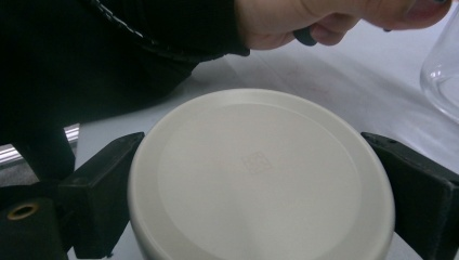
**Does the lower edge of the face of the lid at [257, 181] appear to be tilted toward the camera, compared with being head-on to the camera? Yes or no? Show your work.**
Normal (right, down, forward): (0.02, -0.67, -0.74)
Result: Yes.

